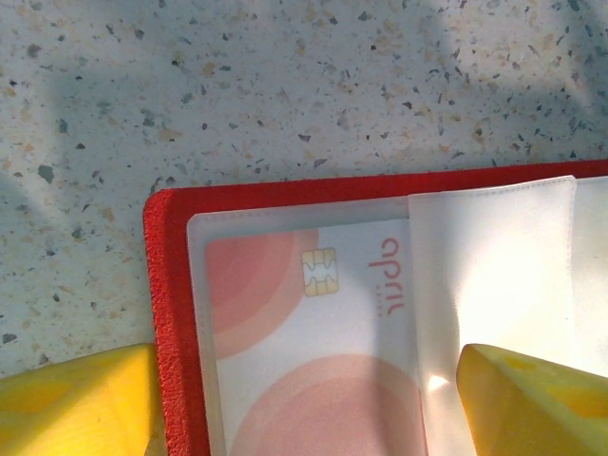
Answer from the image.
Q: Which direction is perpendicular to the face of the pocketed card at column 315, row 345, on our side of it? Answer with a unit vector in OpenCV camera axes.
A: x=0.22, y=0.01, z=-0.98
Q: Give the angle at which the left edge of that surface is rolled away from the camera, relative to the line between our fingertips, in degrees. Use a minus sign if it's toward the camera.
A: -14
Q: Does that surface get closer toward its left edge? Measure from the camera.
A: yes
